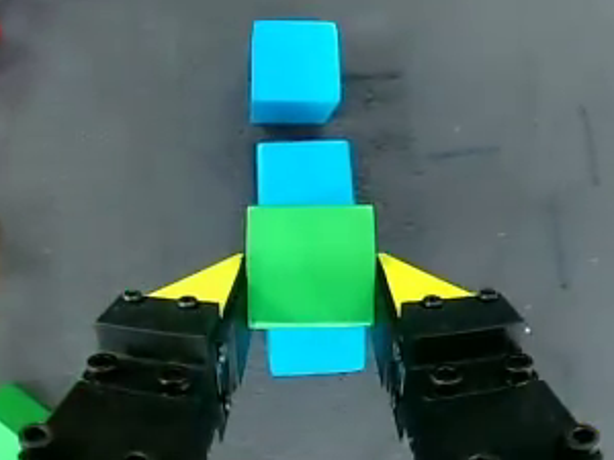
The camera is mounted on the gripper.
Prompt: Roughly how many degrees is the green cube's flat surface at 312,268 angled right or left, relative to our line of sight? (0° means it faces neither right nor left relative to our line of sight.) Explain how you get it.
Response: Normal (right, down, forward): [-0.01, -0.01, -1.00]
Result: 0°

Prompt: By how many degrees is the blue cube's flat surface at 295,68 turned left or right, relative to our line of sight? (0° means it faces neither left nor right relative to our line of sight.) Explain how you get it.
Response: Normal (right, down, forward): [0.11, 0.00, -0.99]
Result: right by 5°

